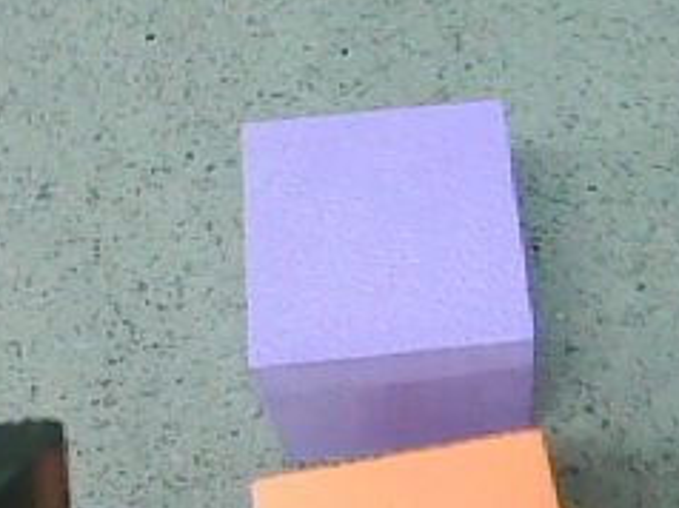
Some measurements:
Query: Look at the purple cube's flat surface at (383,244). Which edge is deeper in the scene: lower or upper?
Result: upper
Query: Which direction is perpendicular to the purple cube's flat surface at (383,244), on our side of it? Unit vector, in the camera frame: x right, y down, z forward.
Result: (-0.11, -0.45, -0.89)
